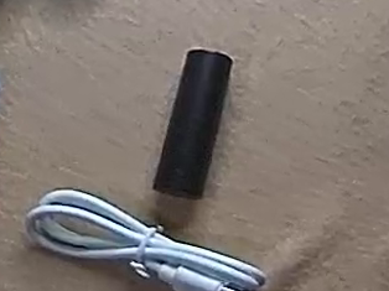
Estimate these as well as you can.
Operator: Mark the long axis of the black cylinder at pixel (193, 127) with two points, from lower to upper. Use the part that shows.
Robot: (173, 204) and (212, 50)
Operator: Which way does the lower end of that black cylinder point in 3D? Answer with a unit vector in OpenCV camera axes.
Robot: [-0.23, 0.97, -0.11]
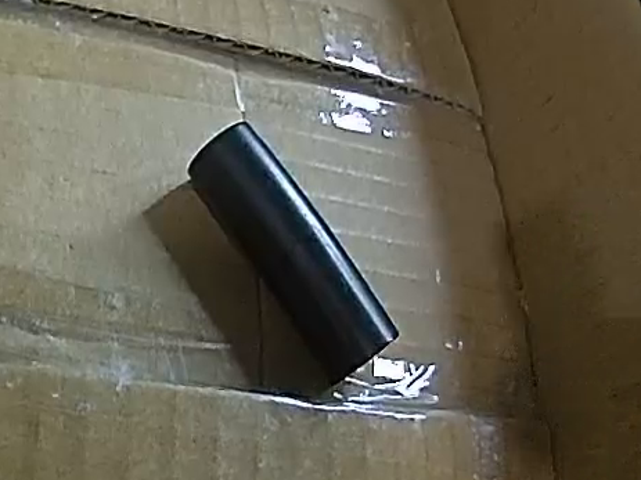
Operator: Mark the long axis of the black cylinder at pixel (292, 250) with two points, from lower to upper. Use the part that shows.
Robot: (367, 365) and (210, 138)
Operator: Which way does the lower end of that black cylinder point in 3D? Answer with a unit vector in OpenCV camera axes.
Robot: [0.60, 0.79, -0.11]
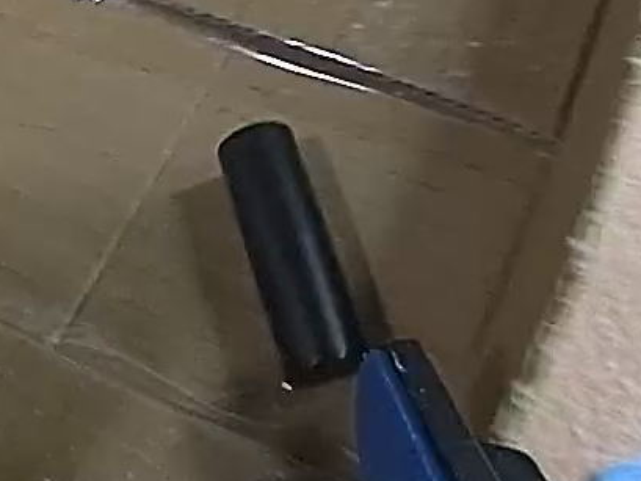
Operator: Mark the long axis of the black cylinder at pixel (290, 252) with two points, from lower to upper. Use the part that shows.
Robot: (331, 379) and (247, 126)
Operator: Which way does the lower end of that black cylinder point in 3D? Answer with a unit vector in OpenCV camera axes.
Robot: [0.31, 0.89, -0.34]
